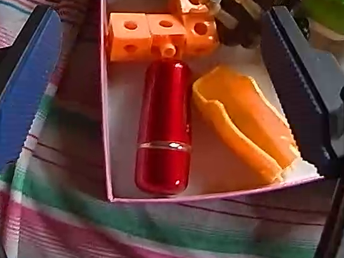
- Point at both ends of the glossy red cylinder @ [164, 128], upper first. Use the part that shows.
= [167, 60] and [161, 195]
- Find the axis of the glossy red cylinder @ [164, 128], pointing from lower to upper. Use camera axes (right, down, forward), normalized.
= (0.03, -0.97, 0.25)
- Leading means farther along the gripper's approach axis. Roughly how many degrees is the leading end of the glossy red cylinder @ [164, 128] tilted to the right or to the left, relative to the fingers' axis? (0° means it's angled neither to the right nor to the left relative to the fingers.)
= 3 deg right
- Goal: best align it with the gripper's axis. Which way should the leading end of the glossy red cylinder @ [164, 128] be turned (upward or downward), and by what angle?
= Turn it 28 deg down
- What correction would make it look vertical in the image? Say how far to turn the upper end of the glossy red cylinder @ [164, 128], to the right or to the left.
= Turn it 3 deg left
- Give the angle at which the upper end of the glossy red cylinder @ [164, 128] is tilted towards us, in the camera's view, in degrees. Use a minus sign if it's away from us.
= -15
